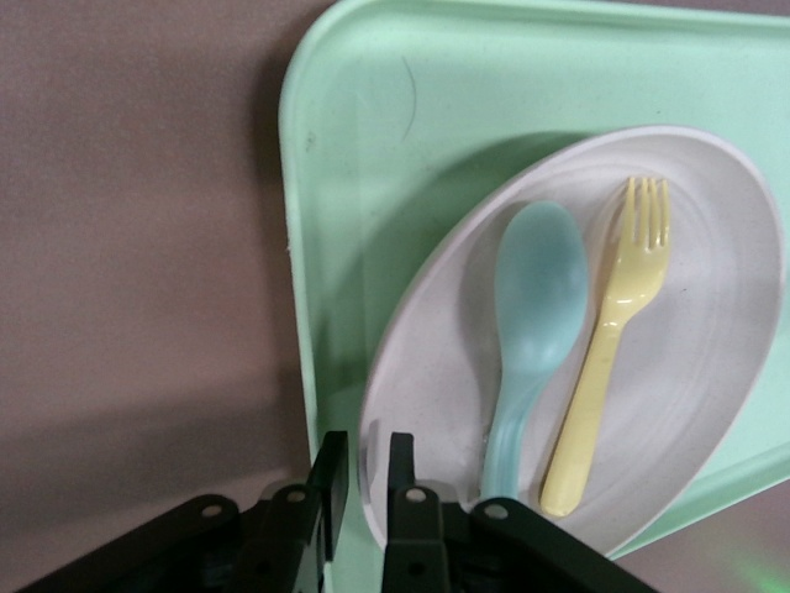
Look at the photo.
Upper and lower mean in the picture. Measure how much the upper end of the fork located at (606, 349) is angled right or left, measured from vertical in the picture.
19° right
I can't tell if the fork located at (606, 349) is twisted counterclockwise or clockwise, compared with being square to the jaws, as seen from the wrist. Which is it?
Clockwise
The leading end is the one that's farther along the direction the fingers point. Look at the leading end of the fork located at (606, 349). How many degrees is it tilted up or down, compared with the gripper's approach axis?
74° down
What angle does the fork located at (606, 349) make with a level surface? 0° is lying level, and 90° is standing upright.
2°
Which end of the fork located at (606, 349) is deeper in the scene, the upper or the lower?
Lower
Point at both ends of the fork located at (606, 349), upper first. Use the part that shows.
(663, 180) and (549, 514)
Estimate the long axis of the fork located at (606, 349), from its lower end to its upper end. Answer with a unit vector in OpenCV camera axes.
(0.15, -0.93, -0.34)
